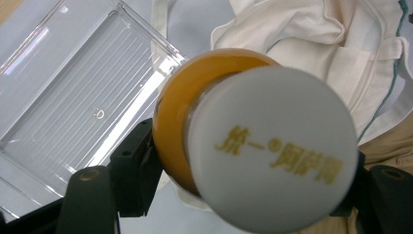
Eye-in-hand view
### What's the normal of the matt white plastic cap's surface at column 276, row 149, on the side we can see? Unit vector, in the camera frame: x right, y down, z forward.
[0.05, 0.02, -1.00]

